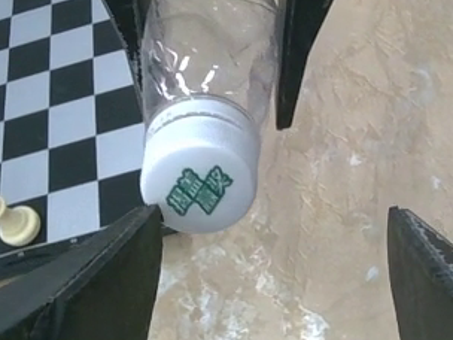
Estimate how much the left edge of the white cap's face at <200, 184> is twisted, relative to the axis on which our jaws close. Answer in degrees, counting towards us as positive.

5

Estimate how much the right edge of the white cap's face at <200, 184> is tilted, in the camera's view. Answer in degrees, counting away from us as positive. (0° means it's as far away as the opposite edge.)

-3

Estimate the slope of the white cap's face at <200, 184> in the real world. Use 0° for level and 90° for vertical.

59°

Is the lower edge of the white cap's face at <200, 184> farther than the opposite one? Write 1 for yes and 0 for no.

1

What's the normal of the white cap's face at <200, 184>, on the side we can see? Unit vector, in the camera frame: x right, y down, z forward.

x=-0.01, y=0.51, z=-0.86

